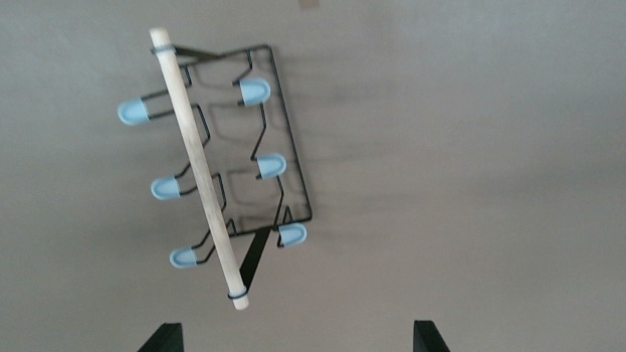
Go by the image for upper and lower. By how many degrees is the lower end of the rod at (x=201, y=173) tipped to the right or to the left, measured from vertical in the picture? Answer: Right by 17 degrees
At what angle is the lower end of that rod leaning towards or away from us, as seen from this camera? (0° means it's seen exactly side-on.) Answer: Away by 8 degrees
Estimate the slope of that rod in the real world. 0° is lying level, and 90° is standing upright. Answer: 3 degrees
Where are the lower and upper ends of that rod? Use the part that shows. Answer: (x=243, y=309) and (x=157, y=27)
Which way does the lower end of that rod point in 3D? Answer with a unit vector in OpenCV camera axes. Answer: [0.23, 0.95, 0.20]
